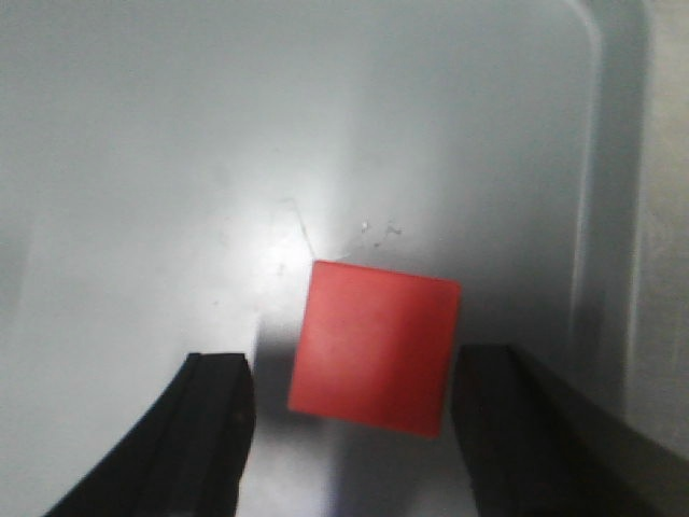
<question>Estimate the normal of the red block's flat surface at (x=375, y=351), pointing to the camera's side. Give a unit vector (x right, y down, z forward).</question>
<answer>[-0.11, -0.09, -0.99]</answer>
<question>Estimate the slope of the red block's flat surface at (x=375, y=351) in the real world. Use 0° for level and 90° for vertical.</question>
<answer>2°.</answer>
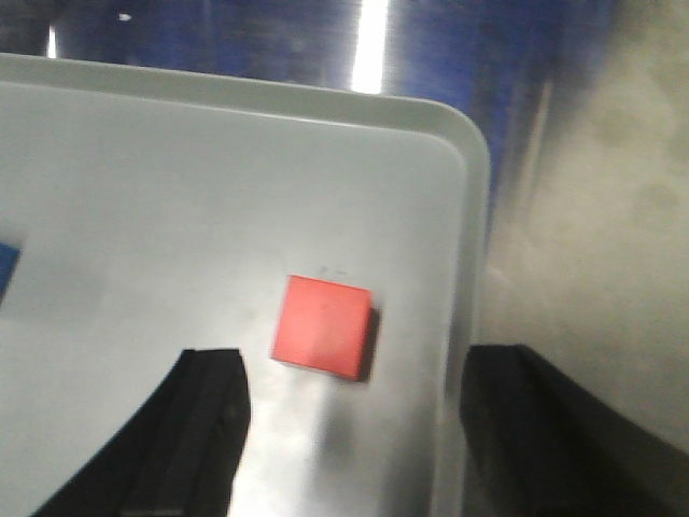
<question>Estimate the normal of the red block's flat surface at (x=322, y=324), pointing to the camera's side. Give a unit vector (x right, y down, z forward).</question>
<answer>[-0.05, -0.29, -0.96]</answer>
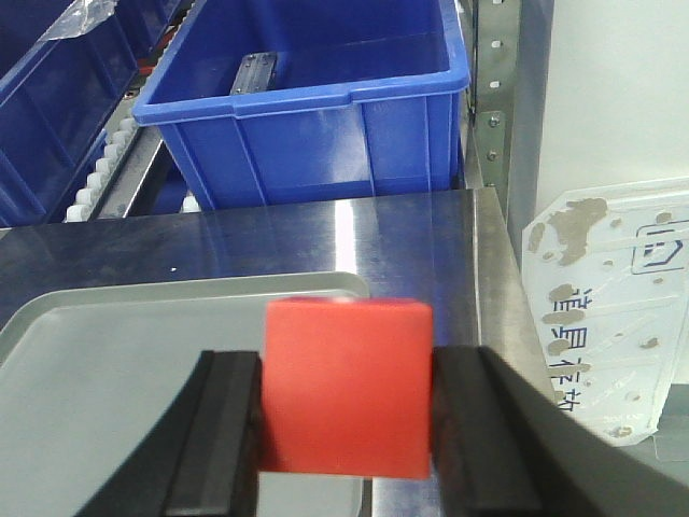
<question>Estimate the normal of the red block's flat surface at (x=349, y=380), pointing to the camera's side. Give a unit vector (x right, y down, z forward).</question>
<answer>[0.01, 0.14, -0.99]</answer>
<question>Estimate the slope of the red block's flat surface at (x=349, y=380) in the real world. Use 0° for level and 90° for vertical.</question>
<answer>60°.</answer>
